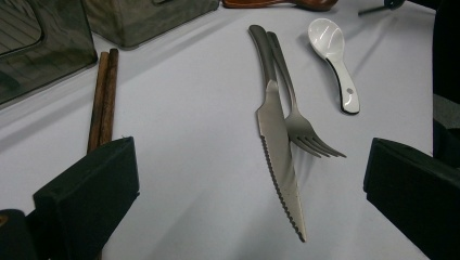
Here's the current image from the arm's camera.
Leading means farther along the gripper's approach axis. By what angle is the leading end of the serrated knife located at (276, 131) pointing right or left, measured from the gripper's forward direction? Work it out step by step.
Ends: upper (260, 22); lower (292, 242)
Axis, lower to upper (right, down, forward): (0.01, -0.77, 0.63)
Fingers: (0.00, -0.30, 0.95)
Result: 1 degree right
